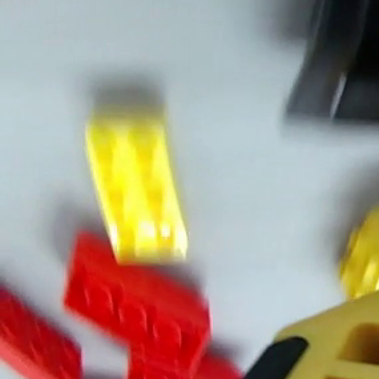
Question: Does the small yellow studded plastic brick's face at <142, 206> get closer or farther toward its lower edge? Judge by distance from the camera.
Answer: farther

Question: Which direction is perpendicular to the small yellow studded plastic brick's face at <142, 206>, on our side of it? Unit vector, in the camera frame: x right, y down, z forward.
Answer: [0.01, 0.47, -0.88]

